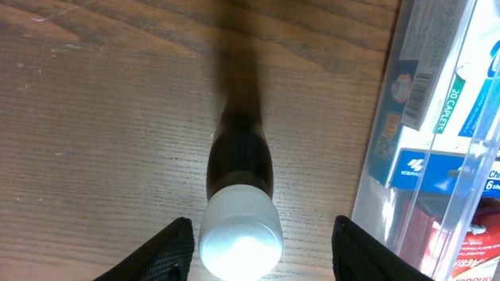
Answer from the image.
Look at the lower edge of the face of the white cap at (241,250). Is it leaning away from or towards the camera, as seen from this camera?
Away.
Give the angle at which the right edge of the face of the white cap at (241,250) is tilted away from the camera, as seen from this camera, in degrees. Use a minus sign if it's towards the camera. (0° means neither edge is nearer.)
1
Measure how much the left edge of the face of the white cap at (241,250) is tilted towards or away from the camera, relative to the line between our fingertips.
Towards by 4°.
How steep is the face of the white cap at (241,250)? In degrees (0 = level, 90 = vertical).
3°.
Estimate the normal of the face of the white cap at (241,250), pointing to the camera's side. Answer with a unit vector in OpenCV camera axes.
x=0.04, y=0.35, z=-0.94
